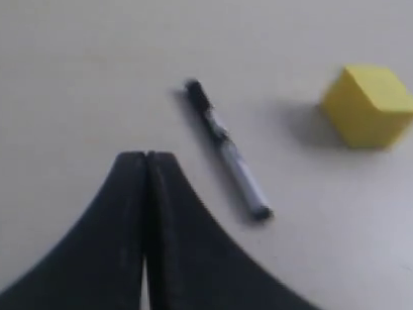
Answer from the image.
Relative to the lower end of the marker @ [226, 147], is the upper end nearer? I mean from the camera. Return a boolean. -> False
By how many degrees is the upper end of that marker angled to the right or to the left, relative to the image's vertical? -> Left by 30°.
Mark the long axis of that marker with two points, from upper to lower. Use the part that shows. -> [188, 81] and [267, 219]
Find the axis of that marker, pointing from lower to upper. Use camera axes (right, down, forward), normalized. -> (-0.43, -0.80, 0.41)
